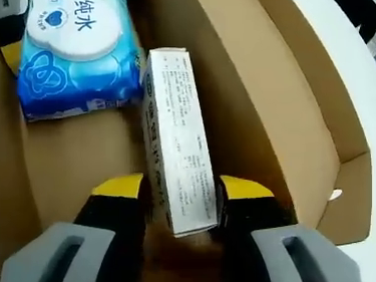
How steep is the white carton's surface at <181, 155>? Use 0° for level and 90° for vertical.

4 deg

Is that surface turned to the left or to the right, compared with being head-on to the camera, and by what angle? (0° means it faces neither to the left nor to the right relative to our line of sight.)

15 deg right

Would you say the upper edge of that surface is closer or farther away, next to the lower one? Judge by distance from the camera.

farther away

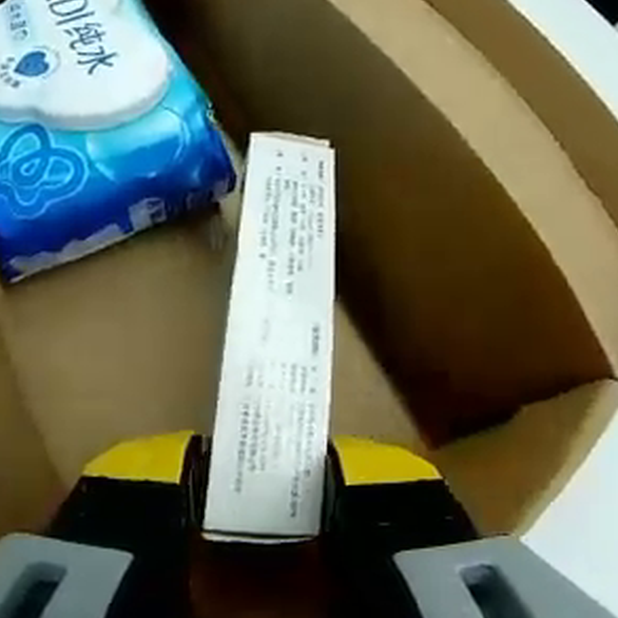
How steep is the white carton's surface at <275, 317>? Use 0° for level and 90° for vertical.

3 deg

